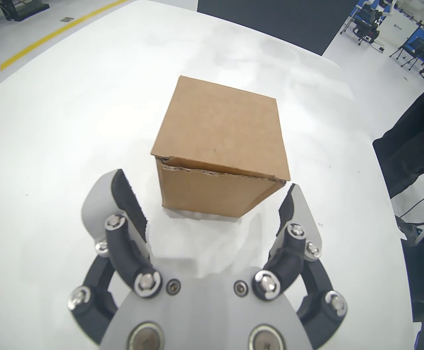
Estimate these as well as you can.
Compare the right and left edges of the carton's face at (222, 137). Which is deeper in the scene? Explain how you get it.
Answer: Normal (right, down, forward): (0.14, -0.51, -0.85)
Result: right
